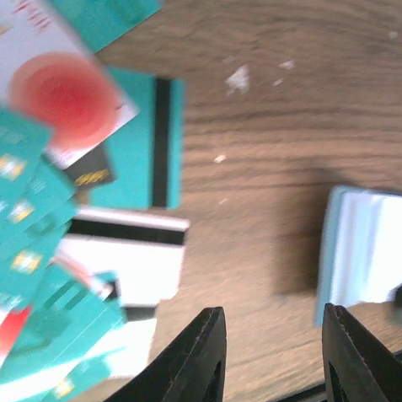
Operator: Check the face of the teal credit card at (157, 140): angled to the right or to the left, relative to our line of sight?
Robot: Right
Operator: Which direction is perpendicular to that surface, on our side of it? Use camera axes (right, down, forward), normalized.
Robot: [0.31, 0.06, -0.95]
